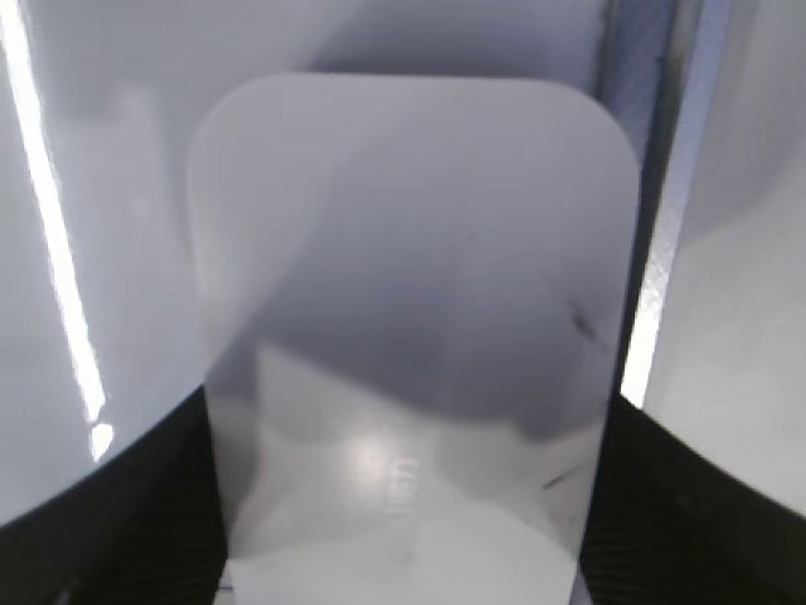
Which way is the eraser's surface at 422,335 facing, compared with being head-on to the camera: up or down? Down.
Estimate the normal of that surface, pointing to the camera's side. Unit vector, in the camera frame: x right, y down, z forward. (-0.02, 0.31, -0.95)
